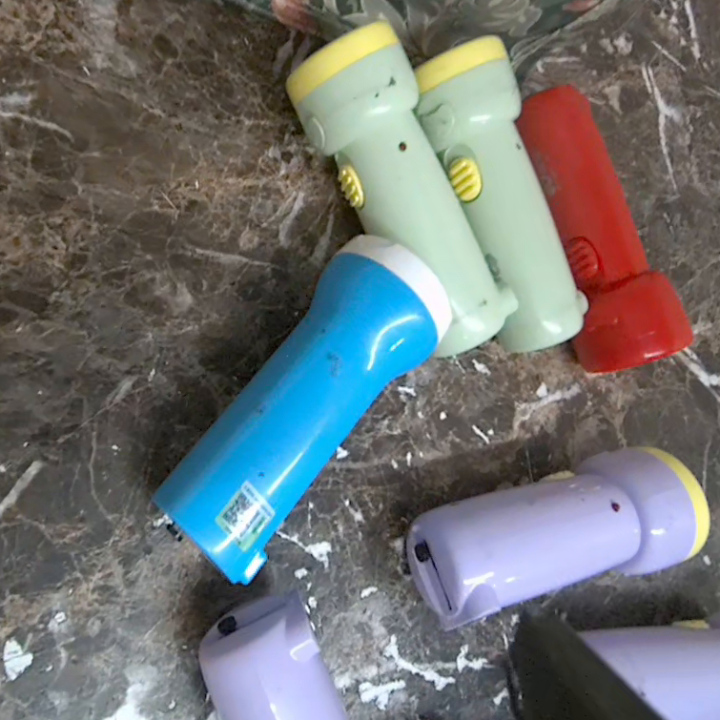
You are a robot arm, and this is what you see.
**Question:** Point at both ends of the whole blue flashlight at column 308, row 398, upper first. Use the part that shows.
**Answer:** column 418, row 256 and column 195, row 544

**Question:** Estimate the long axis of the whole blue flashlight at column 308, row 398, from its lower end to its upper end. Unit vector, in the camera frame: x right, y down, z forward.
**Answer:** x=0.60, y=-0.74, z=0.32

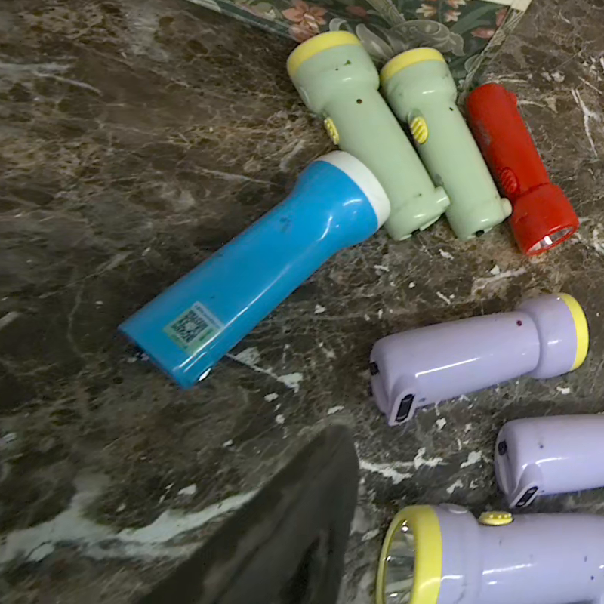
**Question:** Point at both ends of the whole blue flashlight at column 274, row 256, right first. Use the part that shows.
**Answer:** column 370, row 171 and column 154, row 363

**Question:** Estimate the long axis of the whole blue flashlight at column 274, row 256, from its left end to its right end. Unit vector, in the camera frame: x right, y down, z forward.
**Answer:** x=0.69, y=-0.70, z=0.19

